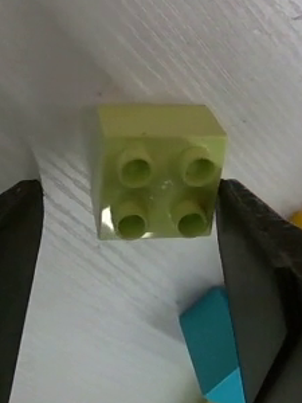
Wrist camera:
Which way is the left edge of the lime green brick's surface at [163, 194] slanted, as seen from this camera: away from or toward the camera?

Toward

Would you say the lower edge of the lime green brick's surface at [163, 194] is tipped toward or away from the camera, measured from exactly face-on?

Away

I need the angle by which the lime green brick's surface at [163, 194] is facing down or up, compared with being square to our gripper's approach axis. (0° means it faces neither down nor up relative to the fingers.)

Up by 26°

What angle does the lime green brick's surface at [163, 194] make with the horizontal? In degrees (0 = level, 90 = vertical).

2°

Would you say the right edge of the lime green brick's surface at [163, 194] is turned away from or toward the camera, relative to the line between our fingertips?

Away

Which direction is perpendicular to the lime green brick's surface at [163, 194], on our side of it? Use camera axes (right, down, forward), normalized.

x=0.17, y=0.53, z=-0.83

